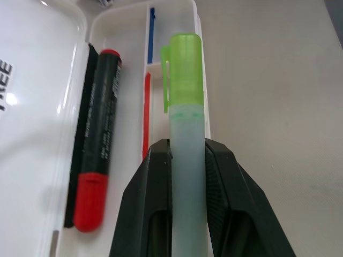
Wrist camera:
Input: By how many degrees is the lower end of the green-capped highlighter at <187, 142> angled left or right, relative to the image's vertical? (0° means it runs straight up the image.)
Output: 2° right
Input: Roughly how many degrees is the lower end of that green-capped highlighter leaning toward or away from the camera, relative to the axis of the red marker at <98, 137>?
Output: 1° away from the camera
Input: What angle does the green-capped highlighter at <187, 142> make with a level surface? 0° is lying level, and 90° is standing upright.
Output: 3°
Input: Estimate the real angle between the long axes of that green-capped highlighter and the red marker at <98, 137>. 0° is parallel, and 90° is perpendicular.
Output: 3°
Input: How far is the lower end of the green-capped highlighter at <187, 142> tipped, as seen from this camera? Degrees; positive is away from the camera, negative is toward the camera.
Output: -16
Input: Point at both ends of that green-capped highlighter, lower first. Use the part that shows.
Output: <190, 256> and <183, 34>
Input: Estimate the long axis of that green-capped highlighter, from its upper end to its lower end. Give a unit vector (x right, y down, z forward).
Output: (0.01, 0.96, -0.28)
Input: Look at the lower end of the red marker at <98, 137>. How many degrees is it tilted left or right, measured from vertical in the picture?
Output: 8° left
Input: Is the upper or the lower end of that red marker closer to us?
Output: the lower end
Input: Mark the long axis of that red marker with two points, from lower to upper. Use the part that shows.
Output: <86, 232> and <110, 49>
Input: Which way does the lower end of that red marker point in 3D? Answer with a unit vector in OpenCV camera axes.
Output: (-0.03, 0.96, -0.29)
